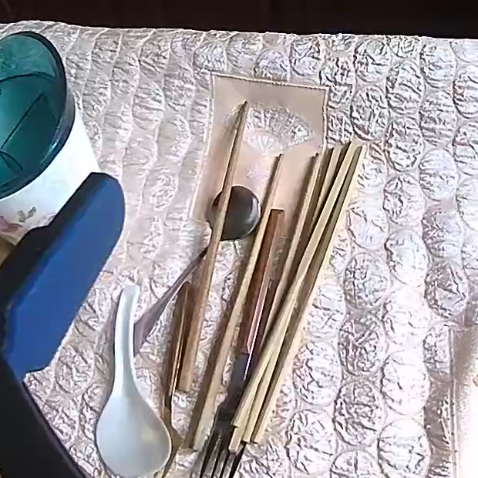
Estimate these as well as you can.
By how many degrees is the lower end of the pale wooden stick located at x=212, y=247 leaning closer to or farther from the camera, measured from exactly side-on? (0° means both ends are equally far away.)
Closer by 20 deg.
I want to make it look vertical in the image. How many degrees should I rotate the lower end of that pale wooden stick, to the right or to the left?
Turn it right by 13 deg.
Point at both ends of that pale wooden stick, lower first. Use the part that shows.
x=180, y=390 and x=247, y=101
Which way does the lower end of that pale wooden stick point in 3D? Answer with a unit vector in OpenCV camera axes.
x=-0.20, y=0.92, z=-0.34
